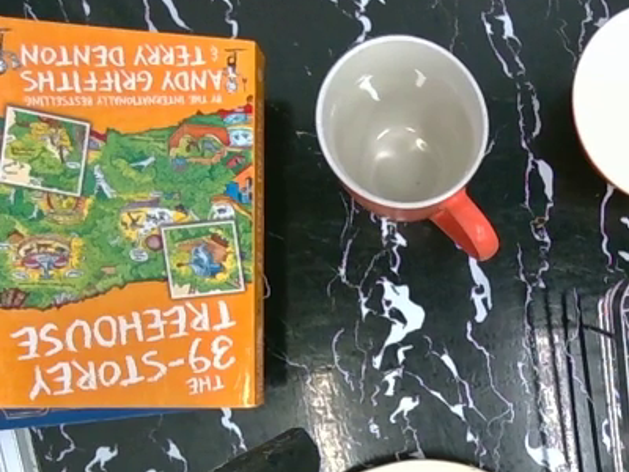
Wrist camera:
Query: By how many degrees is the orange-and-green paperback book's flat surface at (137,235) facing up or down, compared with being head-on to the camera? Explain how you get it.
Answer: Normal (right, down, forward): x=-0.14, y=-0.12, z=-0.98
Result: Up by 7°
